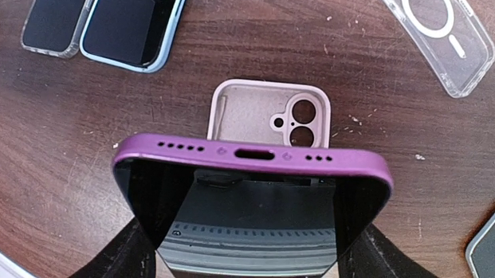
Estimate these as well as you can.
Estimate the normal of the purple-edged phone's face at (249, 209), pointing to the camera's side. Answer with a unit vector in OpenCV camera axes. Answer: (-0.05, 0.68, -0.73)
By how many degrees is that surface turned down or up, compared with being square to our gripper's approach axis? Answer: Down by 8°
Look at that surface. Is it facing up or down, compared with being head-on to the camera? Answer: Down
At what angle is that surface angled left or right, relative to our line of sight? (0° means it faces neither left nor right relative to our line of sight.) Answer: Left by 5°
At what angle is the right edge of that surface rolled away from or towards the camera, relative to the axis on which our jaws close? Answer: Towards the camera by 4°
